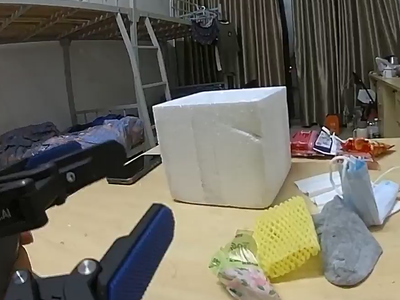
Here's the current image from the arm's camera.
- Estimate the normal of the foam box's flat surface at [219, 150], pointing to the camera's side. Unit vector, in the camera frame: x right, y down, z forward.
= (-0.45, 0.31, -0.84)
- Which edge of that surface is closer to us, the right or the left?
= Right.
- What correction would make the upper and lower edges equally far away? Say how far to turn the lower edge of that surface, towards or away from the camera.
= Turn it 20 degrees towards the camera.
